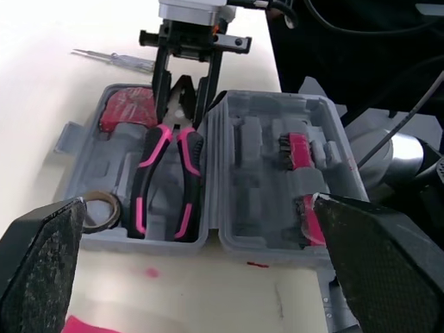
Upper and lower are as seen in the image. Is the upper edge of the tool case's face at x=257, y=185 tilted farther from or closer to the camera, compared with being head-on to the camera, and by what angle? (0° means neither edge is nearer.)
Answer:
41 degrees farther
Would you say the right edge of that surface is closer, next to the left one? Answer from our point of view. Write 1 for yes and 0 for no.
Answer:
0
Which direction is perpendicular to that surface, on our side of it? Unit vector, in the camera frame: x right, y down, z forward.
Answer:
(0.12, -0.68, -0.72)
